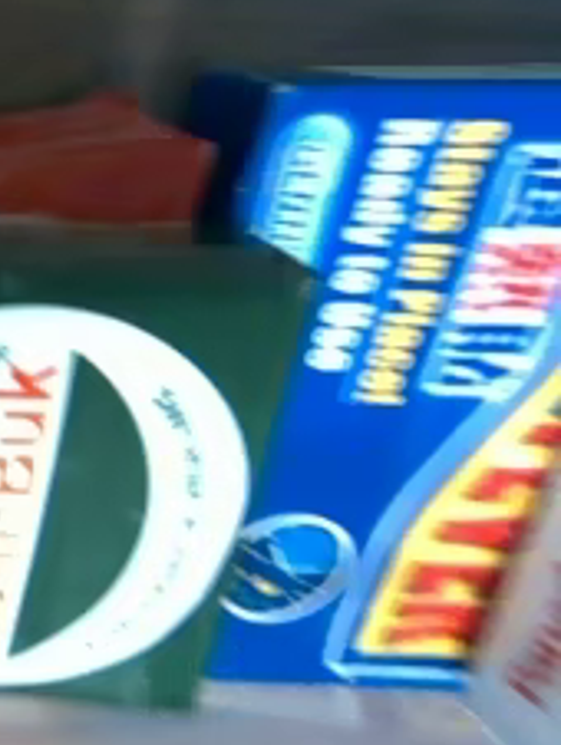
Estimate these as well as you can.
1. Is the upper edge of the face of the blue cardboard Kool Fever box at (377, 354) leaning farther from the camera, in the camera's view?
no
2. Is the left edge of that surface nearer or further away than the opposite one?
nearer
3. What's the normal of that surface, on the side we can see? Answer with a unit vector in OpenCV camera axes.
x=0.43, y=0.42, z=-0.80
